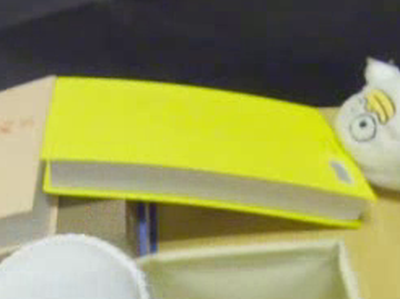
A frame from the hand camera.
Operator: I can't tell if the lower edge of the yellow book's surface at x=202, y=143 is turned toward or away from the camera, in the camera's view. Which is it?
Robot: toward
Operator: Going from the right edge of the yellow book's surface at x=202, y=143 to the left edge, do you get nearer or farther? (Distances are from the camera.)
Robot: nearer
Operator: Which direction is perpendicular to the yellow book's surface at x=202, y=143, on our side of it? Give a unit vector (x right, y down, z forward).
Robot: [0.19, -0.81, -0.55]
